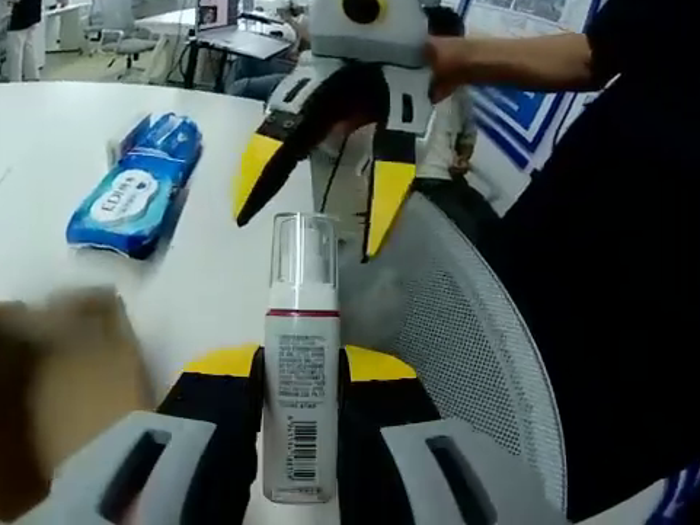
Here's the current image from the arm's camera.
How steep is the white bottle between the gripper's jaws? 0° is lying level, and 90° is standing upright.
21°
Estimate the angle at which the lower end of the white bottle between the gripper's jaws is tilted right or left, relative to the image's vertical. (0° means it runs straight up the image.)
1° left
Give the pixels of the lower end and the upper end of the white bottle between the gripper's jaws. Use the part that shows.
(301, 503) and (304, 214)
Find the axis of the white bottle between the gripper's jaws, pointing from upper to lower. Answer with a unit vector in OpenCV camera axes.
(0.05, 0.95, -0.32)
